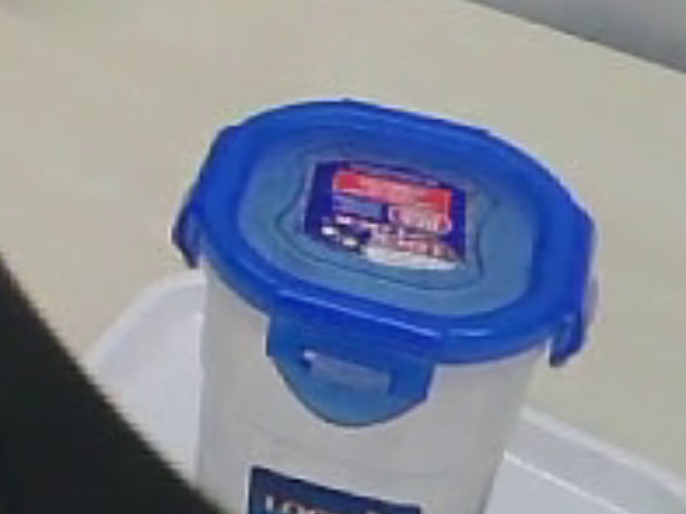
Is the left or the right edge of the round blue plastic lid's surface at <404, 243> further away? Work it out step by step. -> Normal (right, down, forward): x=0.15, y=-0.78, z=-0.61
Result: right
